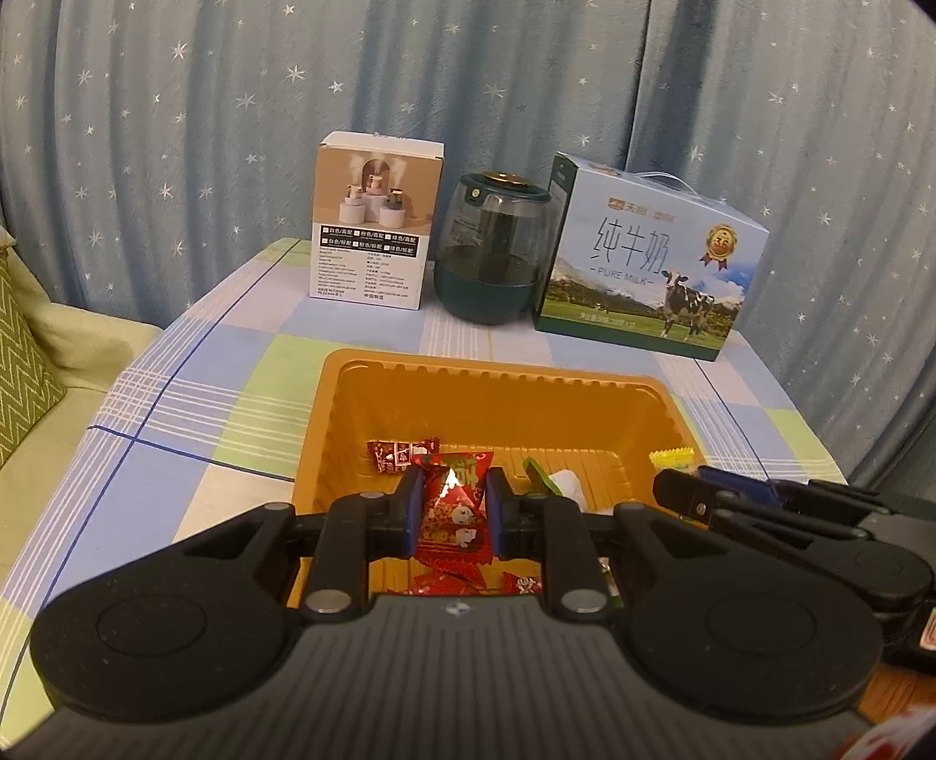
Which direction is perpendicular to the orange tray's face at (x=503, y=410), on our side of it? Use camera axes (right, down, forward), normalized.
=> x=0.11, y=0.45, z=-0.89
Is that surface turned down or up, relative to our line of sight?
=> Down
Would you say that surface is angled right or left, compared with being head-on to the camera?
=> Right
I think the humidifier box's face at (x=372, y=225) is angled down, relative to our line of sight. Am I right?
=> Yes
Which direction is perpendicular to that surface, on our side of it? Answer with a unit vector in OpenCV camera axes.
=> x=0.05, y=0.59, z=-0.81
